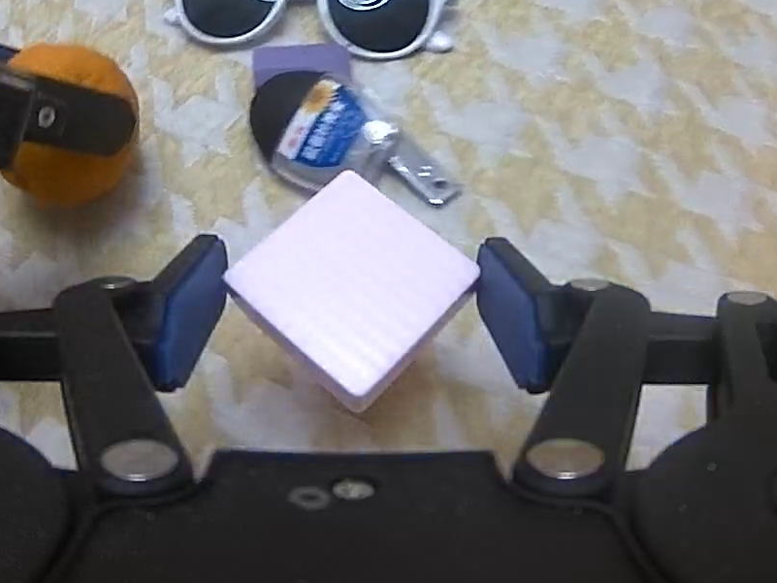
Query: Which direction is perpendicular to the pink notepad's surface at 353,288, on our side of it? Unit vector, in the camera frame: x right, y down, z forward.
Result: x=0.05, y=-0.41, z=-0.91
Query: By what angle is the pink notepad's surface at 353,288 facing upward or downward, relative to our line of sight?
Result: up by 24°
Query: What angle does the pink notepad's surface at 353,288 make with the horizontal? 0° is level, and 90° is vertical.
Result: 5°
